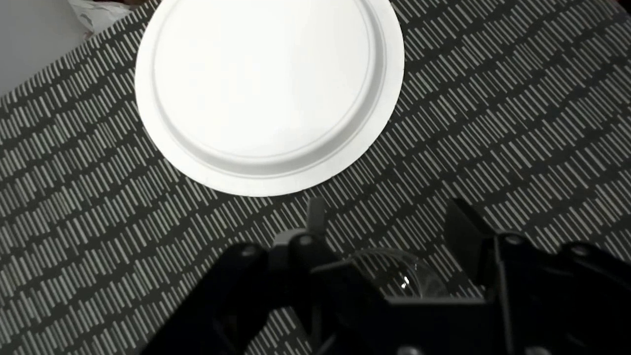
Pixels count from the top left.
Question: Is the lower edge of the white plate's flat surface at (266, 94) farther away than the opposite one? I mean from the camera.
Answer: no

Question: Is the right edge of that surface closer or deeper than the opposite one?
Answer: closer

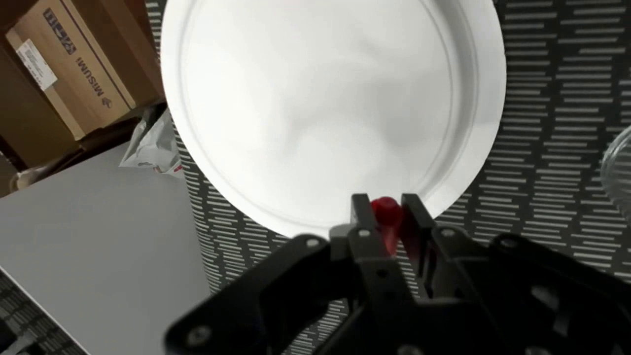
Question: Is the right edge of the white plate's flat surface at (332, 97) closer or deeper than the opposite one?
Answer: closer

